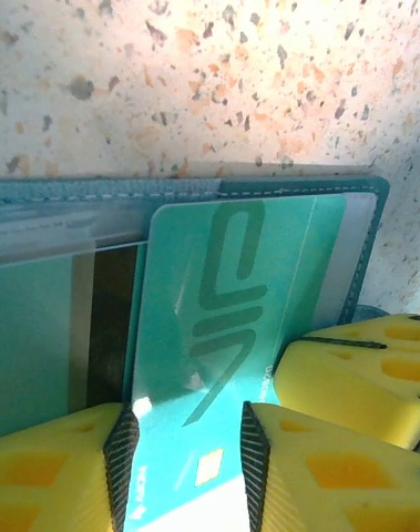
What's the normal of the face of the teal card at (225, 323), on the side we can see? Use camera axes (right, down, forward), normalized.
(0.61, 0.37, -0.70)
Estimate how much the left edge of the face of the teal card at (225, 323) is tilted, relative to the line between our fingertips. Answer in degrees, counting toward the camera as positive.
35
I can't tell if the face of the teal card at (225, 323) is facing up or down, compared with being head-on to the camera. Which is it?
Down.
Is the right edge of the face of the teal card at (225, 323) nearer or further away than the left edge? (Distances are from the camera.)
Further away.
